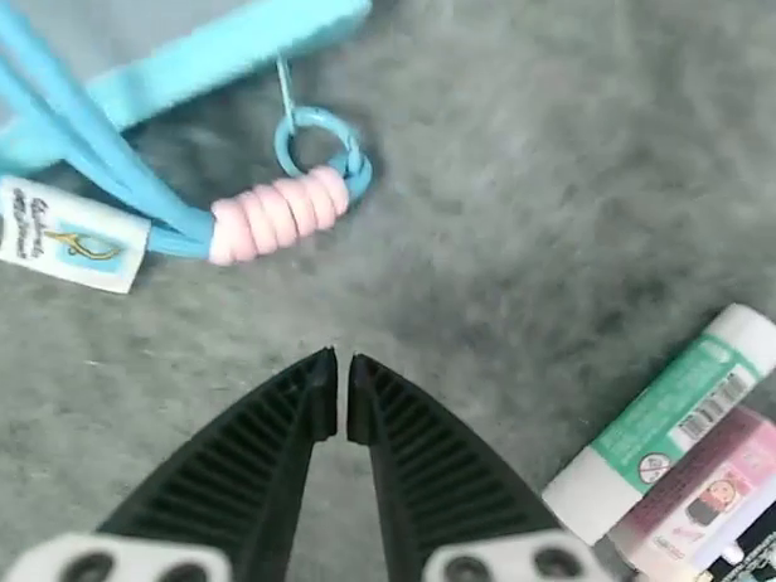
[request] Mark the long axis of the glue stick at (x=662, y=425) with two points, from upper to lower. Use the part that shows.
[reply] (x=764, y=317) and (x=566, y=527)
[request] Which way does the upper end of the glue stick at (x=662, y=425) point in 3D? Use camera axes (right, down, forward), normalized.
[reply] [0.68, -0.73, -0.04]
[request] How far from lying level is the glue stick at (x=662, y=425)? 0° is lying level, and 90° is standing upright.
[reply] 3 degrees
